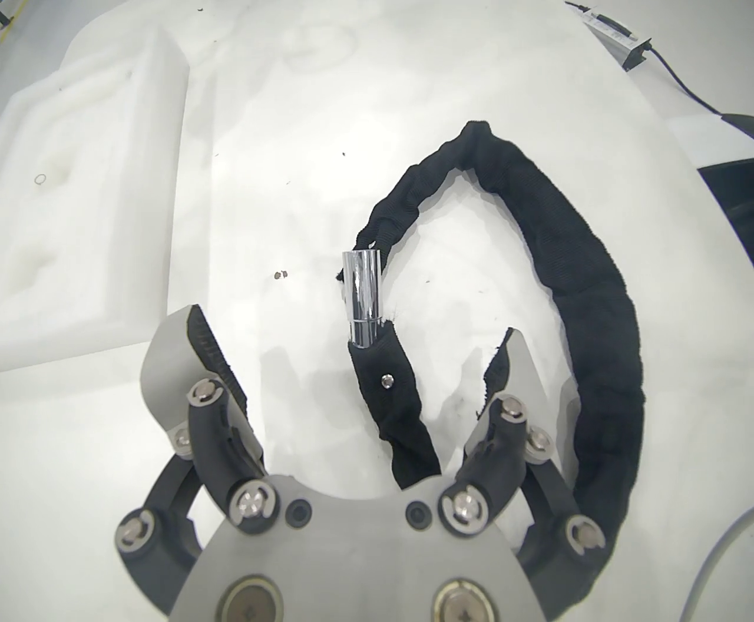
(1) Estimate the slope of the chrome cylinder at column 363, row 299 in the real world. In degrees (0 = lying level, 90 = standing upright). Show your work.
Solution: Ends: upper column 360, row 249; lower column 366, row 348
Axis, lower to upper (right, down, forward): (-0.06, -1.00, 0.05)
Up: (-0.09, -0.30, -0.95)
Result: 15 deg
